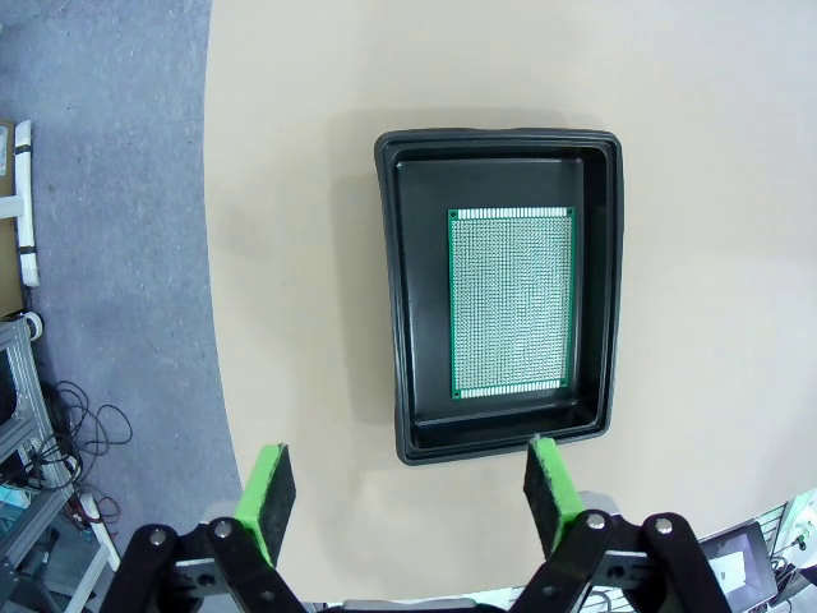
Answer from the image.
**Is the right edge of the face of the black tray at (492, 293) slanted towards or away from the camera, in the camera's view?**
away

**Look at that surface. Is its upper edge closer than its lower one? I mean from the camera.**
yep

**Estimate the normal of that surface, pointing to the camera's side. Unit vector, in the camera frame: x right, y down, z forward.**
x=0.10, y=0.26, z=-0.96

